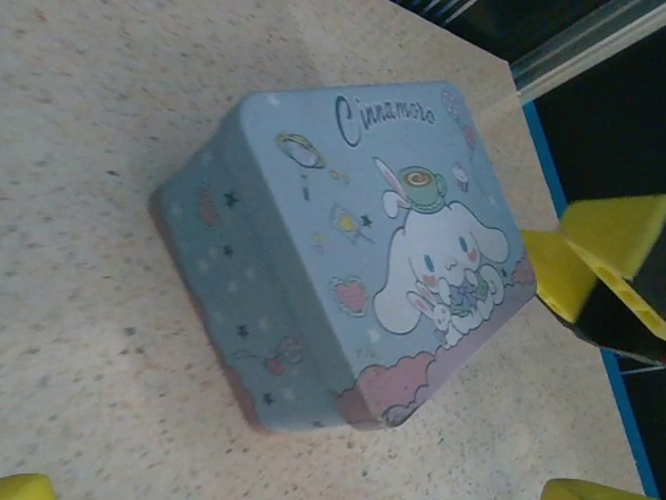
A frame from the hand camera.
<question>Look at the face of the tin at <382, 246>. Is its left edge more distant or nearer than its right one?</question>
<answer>nearer</answer>
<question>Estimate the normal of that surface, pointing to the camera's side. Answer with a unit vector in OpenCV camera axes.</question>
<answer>(0.69, -0.32, -0.64)</answer>
